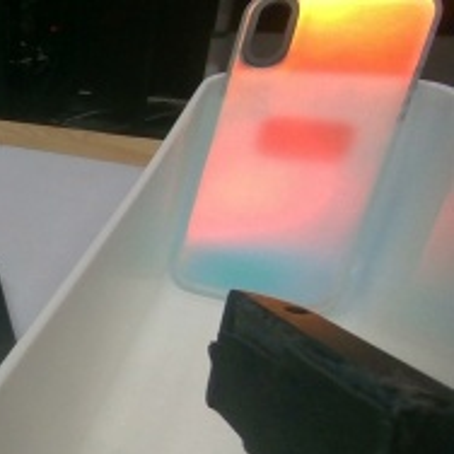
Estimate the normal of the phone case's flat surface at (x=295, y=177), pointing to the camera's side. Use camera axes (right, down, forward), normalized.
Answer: [0.05, 0.00, -1.00]
